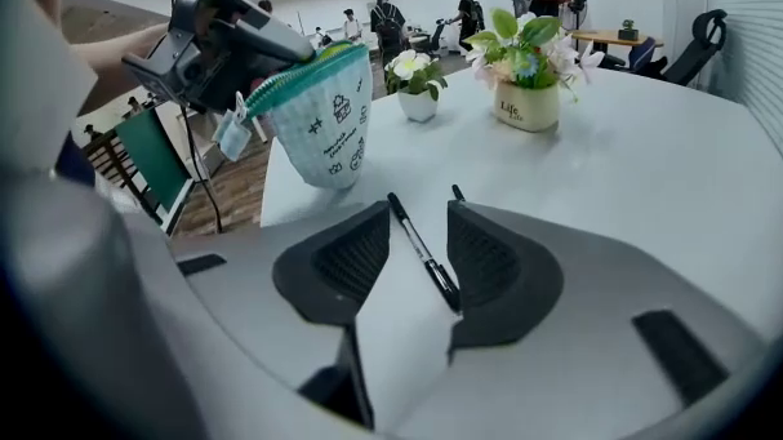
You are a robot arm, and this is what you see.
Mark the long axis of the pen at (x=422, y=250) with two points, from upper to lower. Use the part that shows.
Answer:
(x=388, y=193) and (x=463, y=309)
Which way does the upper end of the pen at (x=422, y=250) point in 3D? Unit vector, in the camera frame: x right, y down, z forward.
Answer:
x=-0.38, y=-0.71, z=0.59
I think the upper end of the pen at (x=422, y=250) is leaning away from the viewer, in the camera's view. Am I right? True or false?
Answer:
true
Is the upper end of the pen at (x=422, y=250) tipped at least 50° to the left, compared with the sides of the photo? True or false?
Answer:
false
